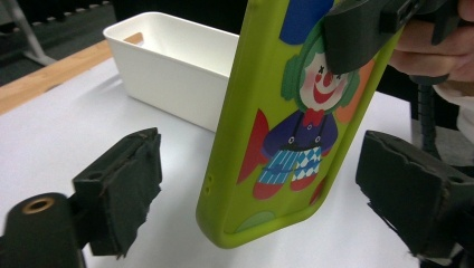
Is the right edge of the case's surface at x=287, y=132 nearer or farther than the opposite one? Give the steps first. Normal (right, down, forward): [0.58, 0.41, -0.70]
Result: Farther
